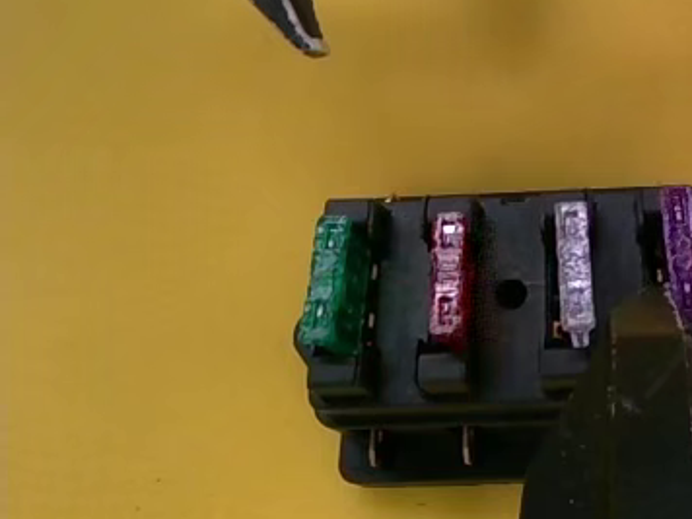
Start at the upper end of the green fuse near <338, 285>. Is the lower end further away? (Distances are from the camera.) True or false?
false

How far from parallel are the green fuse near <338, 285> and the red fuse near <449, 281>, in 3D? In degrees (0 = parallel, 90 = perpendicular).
6°

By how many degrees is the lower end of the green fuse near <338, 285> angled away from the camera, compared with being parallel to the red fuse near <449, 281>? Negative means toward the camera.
-4

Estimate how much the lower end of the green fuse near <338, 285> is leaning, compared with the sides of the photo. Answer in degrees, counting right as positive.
-8

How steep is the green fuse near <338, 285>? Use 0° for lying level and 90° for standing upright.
8°

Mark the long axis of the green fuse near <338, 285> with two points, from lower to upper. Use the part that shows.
<327, 354> and <348, 217>

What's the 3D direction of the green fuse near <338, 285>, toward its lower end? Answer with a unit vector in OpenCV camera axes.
x=-0.12, y=0.88, z=-0.45

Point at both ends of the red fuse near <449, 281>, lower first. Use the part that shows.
<449, 351> and <449, 212>

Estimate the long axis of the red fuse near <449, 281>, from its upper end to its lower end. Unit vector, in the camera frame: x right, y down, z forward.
x=-0.05, y=0.92, z=-0.38

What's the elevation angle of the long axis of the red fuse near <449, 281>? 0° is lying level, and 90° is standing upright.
2°

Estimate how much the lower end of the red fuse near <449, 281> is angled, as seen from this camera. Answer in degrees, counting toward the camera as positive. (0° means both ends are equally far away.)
21

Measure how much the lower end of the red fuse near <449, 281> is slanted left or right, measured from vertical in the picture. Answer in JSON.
{"direction": "none", "degrees": 0}

